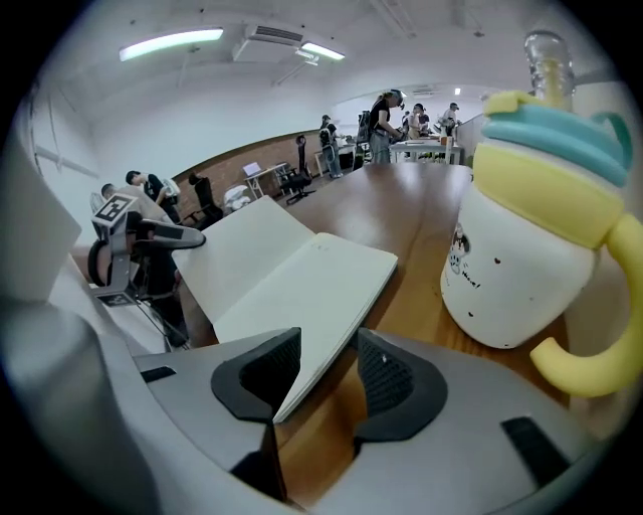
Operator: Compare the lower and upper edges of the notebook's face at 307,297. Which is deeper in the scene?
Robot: upper
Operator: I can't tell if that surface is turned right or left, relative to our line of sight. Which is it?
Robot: left
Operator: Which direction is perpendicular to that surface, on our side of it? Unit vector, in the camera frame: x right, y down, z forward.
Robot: (-0.27, -0.71, -0.65)
